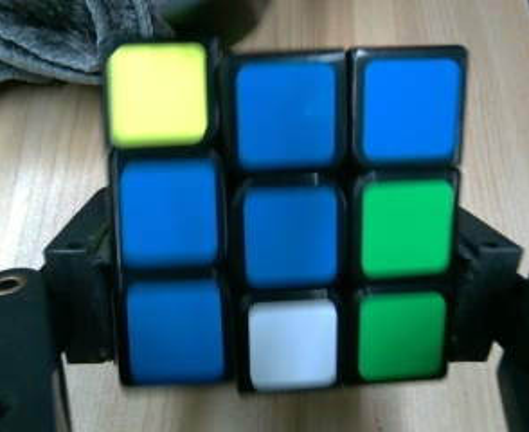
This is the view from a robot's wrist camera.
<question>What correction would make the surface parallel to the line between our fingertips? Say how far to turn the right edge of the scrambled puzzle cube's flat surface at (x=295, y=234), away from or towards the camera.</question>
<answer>Turn it 2 degrees towards the camera</answer>
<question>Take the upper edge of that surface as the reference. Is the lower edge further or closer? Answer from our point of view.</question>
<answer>Further</answer>
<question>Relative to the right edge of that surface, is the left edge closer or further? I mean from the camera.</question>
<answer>Closer</answer>
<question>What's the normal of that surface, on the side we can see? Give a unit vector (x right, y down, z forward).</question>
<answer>[0.11, 0.19, -0.98]</answer>
